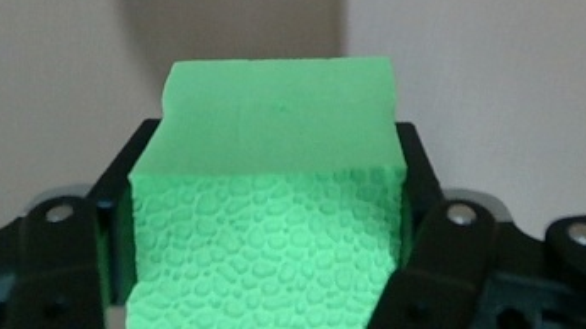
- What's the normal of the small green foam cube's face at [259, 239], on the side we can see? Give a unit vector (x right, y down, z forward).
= [0.03, 0.35, -0.94]
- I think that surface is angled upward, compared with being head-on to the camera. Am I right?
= Nope
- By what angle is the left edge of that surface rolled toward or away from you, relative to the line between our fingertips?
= 4° toward
